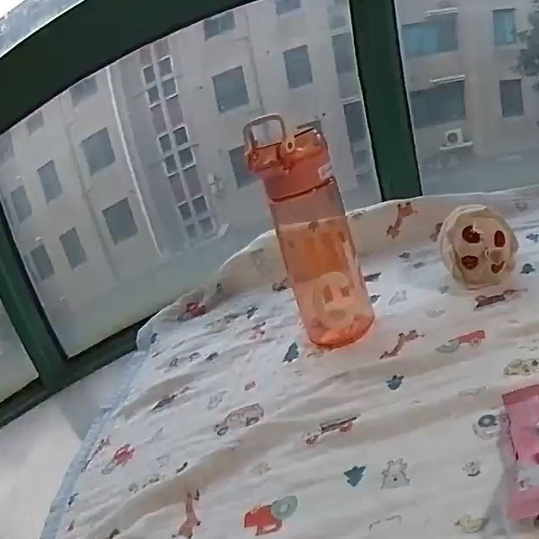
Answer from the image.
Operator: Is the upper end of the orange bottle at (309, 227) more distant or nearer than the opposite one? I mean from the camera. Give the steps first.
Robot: Ends: upper (280, 109); lower (346, 344)
Axis, lower to upper (right, down, forward): x=-0.35, y=-0.89, z=-0.30
Result: nearer
